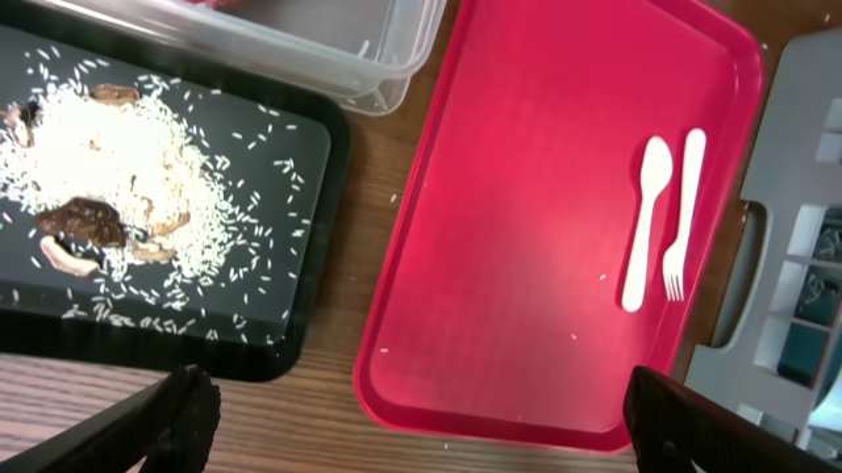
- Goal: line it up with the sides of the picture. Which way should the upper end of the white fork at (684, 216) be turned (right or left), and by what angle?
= Turn it 10 degrees left.
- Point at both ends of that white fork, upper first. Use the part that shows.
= (699, 129) and (669, 300)
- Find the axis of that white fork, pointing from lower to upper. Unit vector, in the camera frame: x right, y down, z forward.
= (0.11, -0.99, -0.10)
